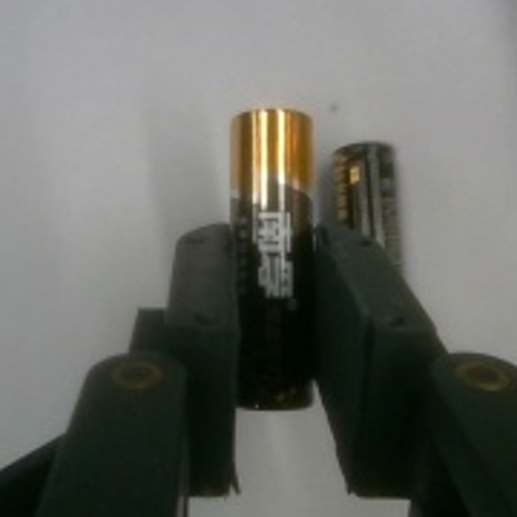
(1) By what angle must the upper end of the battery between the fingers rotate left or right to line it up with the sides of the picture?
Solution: Turn it 2° right.
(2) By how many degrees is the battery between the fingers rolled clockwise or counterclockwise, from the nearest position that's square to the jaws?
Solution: 2° counterclockwise.
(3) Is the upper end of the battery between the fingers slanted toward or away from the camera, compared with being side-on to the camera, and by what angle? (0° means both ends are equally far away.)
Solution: 6° away from the camera.
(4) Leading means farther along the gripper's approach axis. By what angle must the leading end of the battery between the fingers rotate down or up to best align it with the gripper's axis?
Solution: Turn it 64° down.
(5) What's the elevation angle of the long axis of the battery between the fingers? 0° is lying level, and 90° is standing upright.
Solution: 1°.
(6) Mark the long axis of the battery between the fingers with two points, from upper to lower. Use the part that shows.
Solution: (269, 107) and (282, 409)
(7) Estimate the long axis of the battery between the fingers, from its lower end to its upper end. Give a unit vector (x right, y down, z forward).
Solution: x=-0.04, y=-1.00, z=0.09
